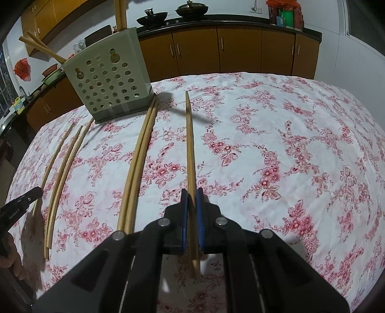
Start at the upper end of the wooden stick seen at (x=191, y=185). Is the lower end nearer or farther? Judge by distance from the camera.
nearer
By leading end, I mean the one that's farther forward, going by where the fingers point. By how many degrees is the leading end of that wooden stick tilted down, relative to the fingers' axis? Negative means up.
-36
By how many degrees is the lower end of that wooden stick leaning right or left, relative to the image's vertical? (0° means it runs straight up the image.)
2 degrees right
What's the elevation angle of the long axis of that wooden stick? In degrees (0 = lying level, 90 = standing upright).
1 degree
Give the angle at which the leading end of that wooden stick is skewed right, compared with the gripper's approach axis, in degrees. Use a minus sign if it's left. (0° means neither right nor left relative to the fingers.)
-2
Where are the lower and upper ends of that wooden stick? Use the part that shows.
(x=195, y=278) and (x=188, y=91)
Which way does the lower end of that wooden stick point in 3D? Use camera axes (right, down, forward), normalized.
[0.04, 0.77, -0.64]
